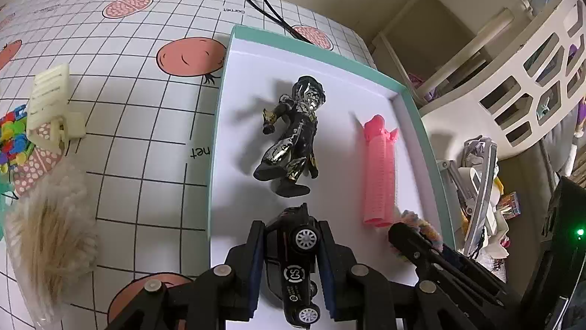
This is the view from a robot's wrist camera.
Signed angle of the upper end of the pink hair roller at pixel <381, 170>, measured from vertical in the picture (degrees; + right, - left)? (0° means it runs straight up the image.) 1
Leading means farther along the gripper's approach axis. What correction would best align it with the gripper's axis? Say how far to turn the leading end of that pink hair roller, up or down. Turn it down by 45 degrees
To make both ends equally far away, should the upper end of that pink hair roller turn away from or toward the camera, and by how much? Turn it toward the camera by 34 degrees
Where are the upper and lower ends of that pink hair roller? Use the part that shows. <380, 114> and <378, 226>
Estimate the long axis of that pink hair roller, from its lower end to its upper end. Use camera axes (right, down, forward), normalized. x=0.22, y=-0.83, z=0.51
